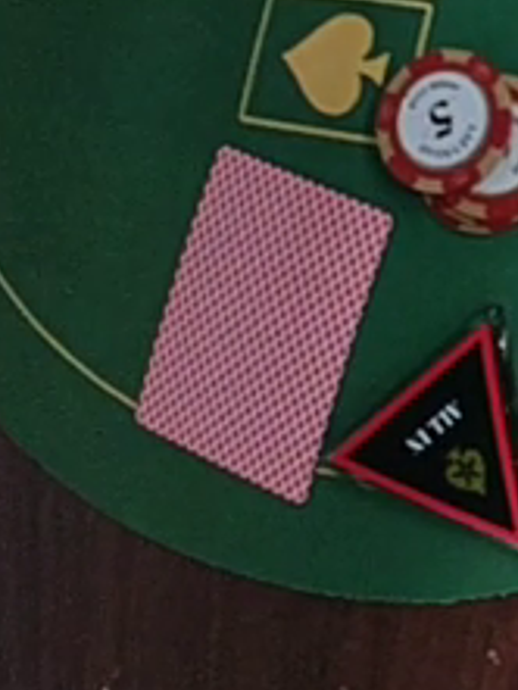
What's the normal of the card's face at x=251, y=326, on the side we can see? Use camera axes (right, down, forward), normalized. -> (-0.47, 0.00, -0.88)
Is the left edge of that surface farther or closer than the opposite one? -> farther
